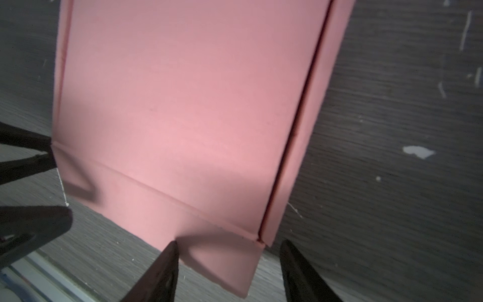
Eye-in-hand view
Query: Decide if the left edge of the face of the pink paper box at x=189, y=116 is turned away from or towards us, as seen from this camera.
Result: away from us
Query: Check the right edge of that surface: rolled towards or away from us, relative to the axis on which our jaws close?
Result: towards us
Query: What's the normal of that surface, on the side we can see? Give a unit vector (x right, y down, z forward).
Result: [-0.25, 0.09, -0.96]
